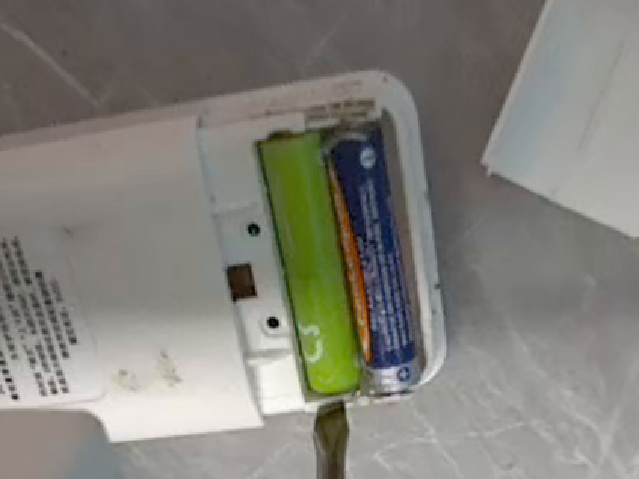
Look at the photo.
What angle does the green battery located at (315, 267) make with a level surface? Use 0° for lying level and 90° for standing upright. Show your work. Ends: upper (290, 133); lower (338, 394)
Axis, lower to upper (right, down, forward): (-0.19, -0.96, -0.21)
Up: (-0.17, -0.01, -0.99)
Result: 15 degrees
